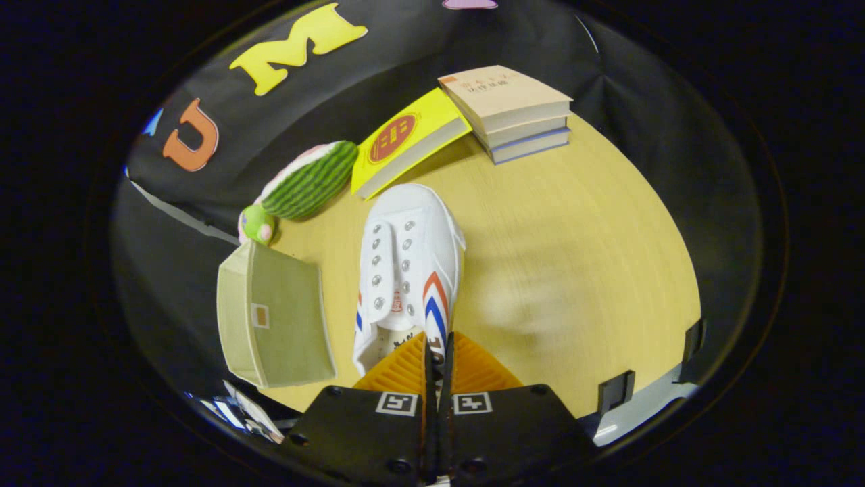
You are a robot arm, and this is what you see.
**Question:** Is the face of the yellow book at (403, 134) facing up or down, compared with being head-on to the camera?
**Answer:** Up

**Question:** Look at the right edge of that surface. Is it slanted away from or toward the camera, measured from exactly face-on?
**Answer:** Toward

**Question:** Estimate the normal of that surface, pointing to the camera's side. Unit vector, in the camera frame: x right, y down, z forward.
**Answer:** x=-0.63, y=-0.19, z=-0.75

